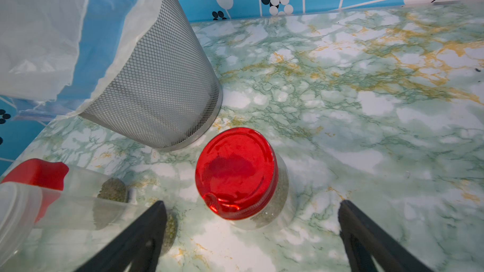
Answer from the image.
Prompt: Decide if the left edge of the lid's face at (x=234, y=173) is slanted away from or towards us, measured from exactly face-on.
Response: away

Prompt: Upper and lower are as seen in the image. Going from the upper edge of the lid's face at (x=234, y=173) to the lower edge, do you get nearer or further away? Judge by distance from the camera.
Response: nearer

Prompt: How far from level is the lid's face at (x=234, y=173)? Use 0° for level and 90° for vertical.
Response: 3 deg

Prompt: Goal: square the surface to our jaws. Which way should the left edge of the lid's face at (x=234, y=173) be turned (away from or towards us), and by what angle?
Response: turn it 17 deg towards us

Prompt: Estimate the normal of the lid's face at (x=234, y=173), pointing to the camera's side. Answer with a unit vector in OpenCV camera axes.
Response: [-0.31, -0.39, -0.86]

